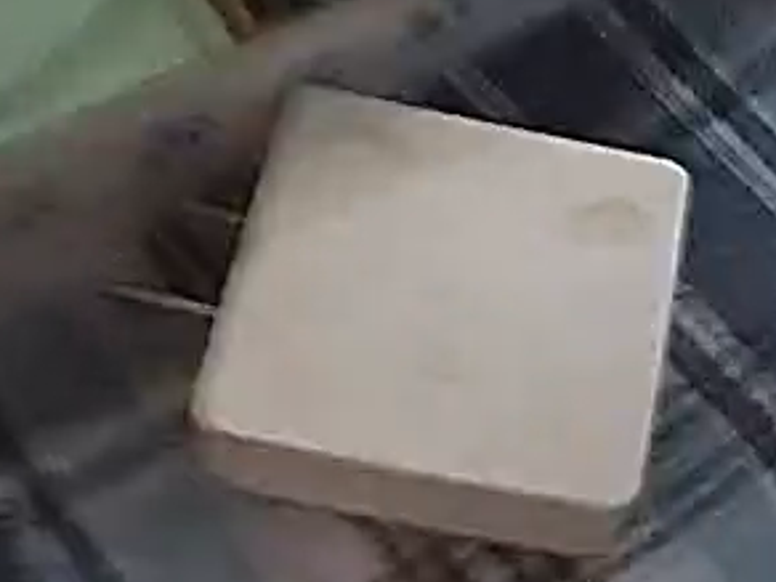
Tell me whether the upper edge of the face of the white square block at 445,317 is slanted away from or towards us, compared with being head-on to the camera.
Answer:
Away from us
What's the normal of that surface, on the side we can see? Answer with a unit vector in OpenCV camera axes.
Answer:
[0.04, -0.42, -0.91]
